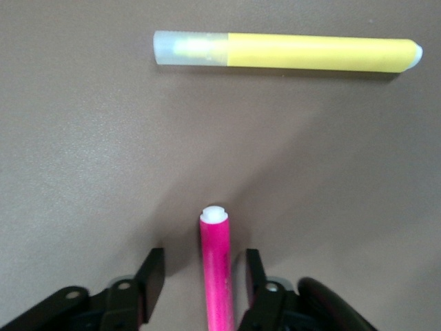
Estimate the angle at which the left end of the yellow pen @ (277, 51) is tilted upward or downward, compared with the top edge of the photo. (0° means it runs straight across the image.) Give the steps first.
Ends: left (153, 47); right (421, 57)
Result: 2 degrees upward
